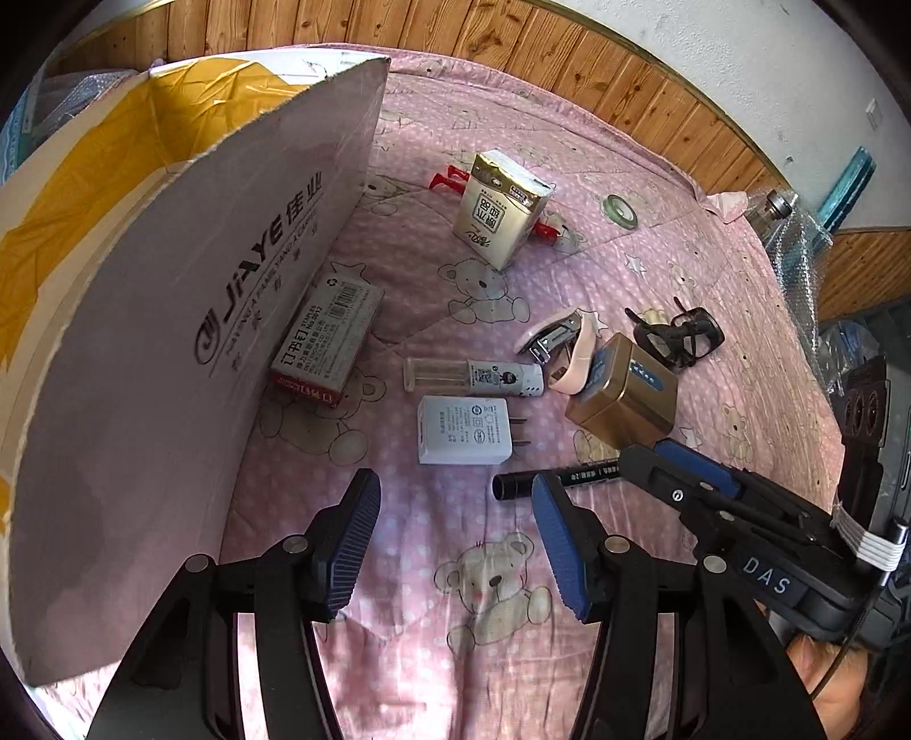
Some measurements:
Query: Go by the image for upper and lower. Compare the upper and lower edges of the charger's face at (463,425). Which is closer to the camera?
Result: Lower.
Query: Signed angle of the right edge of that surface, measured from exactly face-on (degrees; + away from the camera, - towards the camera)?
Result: 16
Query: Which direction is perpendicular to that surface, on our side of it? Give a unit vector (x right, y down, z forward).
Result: x=0.25, y=-0.47, z=-0.85
